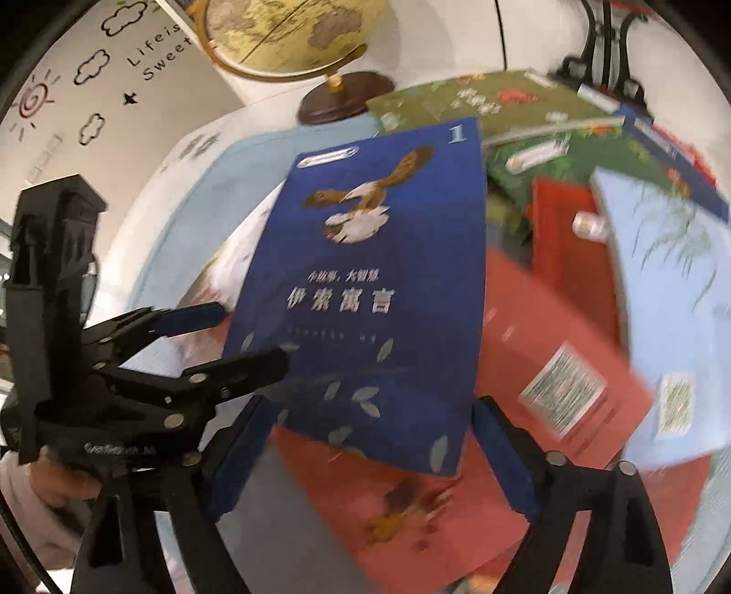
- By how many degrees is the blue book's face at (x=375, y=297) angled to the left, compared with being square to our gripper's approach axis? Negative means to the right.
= 28
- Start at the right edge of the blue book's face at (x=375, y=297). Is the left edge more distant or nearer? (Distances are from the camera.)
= more distant
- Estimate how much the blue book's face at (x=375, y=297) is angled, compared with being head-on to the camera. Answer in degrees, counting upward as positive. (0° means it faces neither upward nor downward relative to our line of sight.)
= 23
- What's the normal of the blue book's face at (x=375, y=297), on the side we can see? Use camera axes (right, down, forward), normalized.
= (-0.42, -0.36, -0.83)
